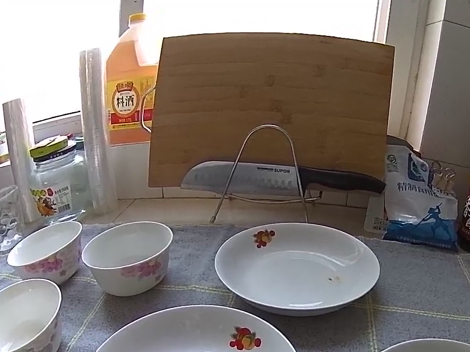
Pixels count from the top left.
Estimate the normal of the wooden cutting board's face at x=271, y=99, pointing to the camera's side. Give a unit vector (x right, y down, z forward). (-0.15, -0.01, -0.99)
